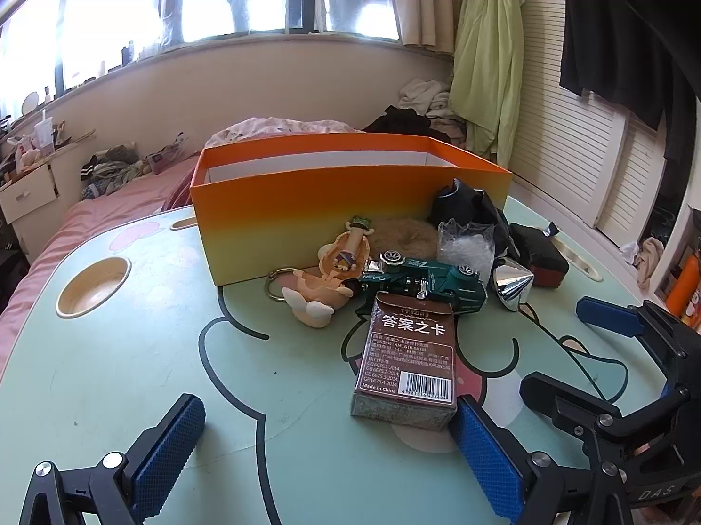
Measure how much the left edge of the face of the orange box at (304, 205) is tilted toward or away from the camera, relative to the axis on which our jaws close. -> Toward the camera by 17 deg
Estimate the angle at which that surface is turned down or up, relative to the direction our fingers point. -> Down by 27 deg
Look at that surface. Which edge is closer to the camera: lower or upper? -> The upper edge
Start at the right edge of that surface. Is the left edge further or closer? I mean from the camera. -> Closer
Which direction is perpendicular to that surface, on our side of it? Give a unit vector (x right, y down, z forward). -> [0.37, 0.51, -0.78]
